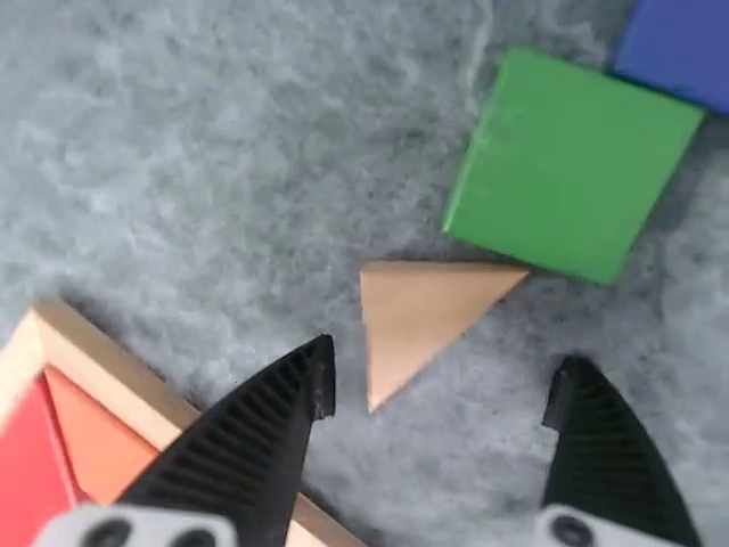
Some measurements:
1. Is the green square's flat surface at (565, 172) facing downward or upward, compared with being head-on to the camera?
Down
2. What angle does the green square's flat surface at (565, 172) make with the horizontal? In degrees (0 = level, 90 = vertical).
2°
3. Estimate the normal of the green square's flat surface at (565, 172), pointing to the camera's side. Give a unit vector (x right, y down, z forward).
(-0.16, 0.32, -0.93)
